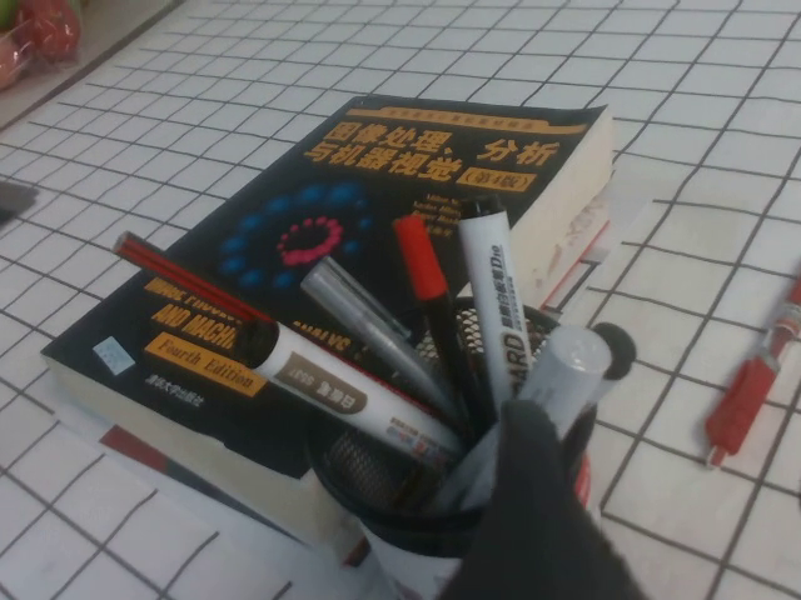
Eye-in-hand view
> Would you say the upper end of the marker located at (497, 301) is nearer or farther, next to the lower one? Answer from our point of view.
nearer
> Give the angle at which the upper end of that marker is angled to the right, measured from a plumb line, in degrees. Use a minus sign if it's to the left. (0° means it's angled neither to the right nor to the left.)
3
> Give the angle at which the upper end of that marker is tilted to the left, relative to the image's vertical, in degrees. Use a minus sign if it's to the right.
10
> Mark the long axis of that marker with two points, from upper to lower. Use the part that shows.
(479, 196) and (515, 405)
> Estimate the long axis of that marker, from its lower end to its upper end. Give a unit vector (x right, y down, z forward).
x=-0.19, y=-0.95, z=-0.23
